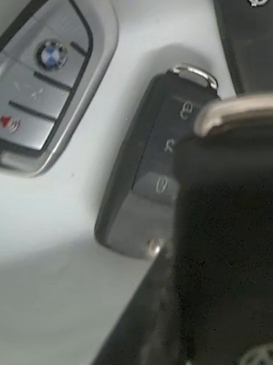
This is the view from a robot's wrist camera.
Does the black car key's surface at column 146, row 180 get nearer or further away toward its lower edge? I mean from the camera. further away
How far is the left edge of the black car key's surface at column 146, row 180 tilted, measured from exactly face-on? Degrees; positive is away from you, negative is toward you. -7
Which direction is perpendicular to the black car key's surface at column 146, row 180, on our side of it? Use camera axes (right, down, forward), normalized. x=0.10, y=0.20, z=-0.97
